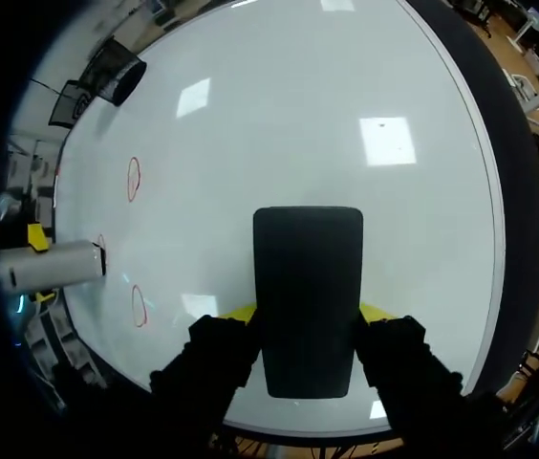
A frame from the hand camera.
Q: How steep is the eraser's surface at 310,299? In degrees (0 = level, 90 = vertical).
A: 6 degrees
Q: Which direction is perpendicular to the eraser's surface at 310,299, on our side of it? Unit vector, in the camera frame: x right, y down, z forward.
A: (-0.18, 0.01, -0.98)
